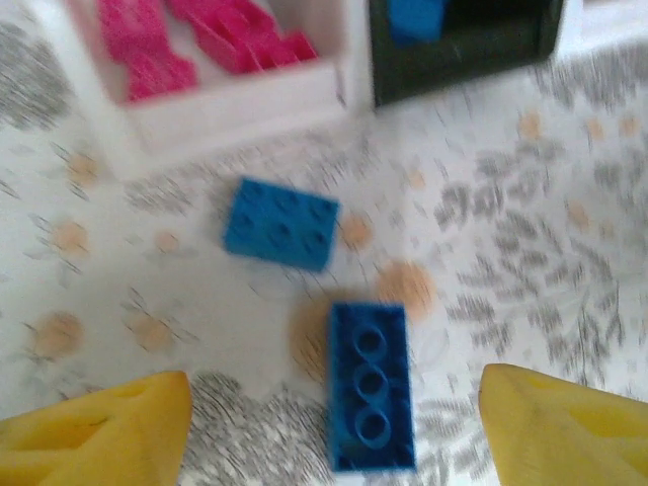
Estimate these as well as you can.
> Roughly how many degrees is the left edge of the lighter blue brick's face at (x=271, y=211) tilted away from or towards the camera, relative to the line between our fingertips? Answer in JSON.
{"direction": "towards", "degrees": 11}
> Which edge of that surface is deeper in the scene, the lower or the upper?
upper
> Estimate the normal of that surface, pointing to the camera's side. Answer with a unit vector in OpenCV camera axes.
[0.16, -0.32, -0.93]
